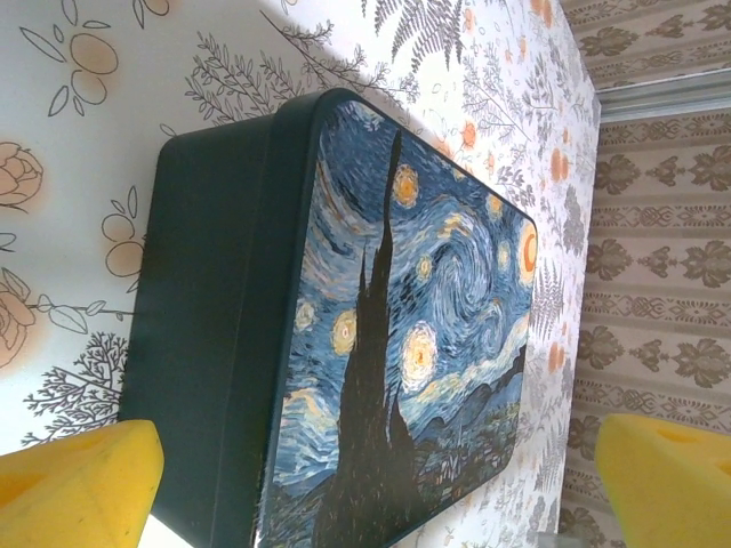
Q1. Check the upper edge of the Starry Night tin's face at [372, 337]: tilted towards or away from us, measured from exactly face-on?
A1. Towards.

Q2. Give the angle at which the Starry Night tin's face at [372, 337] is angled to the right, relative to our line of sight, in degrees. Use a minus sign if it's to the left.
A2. 54

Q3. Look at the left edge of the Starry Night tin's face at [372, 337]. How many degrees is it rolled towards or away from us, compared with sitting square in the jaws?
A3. Towards by 53 degrees.

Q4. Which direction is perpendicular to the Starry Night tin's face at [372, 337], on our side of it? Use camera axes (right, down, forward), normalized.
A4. (0.78, 0.08, -0.62)

